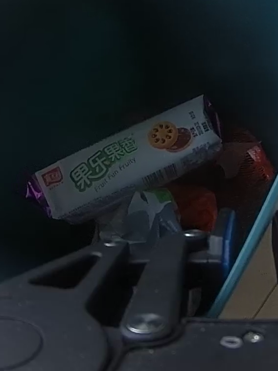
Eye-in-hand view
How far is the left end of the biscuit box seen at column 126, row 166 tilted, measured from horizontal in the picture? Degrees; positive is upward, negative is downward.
-26

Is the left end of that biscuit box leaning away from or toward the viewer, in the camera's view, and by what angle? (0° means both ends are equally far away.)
1 deg away

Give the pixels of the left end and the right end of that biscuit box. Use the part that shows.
column 35, row 211 and column 218, row 121

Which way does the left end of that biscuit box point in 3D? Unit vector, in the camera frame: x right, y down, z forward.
[-0.90, 0.44, 0.01]

